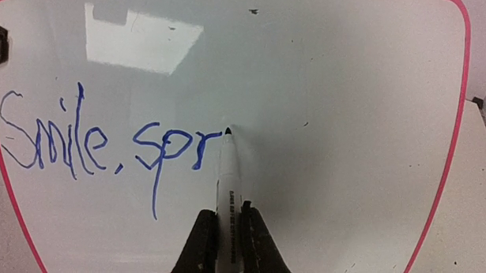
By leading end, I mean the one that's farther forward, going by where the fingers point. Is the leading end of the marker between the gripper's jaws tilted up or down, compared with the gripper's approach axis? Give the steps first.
Ends: upper (227, 127); lower (230, 272)
Axis, lower to upper (right, down, forward): x=-0.06, y=-0.45, z=0.89
Fingers: x=-0.05, y=-0.61, z=0.79
Result: Down.
